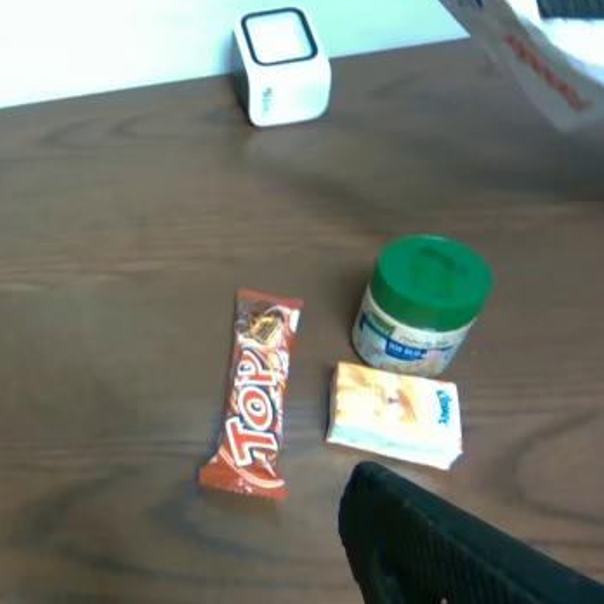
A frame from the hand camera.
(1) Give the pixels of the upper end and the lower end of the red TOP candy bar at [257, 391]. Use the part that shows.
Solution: [269, 293] and [245, 494]
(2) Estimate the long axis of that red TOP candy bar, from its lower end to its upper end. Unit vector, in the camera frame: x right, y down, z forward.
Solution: (0.05, -0.77, 0.64)
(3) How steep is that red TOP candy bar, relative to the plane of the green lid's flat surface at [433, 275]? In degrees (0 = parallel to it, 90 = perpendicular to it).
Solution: 1 degree
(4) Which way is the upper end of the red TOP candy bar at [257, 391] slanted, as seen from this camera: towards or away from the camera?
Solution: away from the camera
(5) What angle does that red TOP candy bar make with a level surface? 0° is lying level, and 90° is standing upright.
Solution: 2 degrees
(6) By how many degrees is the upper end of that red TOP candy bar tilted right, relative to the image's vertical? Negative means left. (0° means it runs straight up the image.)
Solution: 7
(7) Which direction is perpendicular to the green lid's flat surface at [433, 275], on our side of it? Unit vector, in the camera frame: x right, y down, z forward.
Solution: (0.12, -0.61, -0.78)
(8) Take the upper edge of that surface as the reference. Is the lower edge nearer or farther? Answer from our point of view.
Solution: nearer
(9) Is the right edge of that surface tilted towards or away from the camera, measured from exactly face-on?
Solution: away from the camera
